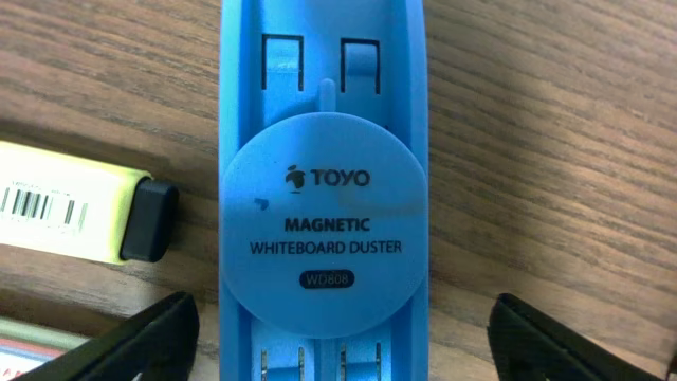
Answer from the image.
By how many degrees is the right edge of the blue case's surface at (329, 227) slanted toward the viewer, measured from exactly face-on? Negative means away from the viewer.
-5
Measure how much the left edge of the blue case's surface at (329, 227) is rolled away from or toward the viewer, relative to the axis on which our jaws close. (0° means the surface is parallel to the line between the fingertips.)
7° toward the viewer
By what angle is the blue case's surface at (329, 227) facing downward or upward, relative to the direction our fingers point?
27° upward
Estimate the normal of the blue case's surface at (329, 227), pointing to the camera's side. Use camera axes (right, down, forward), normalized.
[0.11, -0.01, -0.99]
